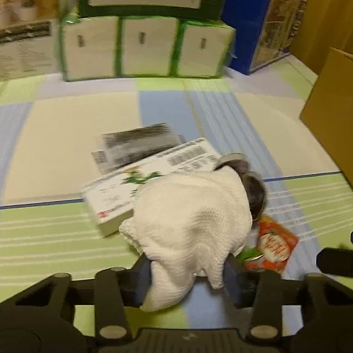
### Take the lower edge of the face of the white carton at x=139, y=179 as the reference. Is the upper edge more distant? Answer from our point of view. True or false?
True

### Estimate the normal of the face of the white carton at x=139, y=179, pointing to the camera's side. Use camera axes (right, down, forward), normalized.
[0.17, -0.59, -0.79]

